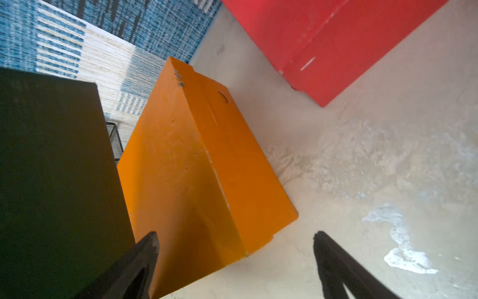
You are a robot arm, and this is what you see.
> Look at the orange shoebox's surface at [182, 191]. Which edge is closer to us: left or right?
right
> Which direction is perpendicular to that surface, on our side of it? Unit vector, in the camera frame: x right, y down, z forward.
x=-0.63, y=-0.05, z=-0.77
